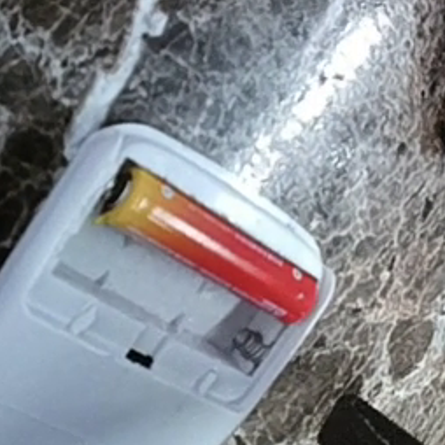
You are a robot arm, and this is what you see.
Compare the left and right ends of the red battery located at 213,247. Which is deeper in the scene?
right
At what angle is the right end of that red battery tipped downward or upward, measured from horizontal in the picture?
down by 31 degrees
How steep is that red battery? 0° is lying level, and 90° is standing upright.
0 degrees
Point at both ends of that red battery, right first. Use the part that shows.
313,307 and 113,186
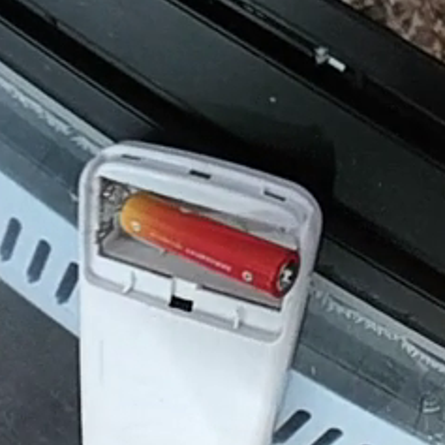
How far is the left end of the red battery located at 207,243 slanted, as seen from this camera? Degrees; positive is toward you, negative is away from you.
-25
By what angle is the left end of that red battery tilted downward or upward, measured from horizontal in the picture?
up by 23 degrees
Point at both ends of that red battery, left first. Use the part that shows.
122,205 and 294,278
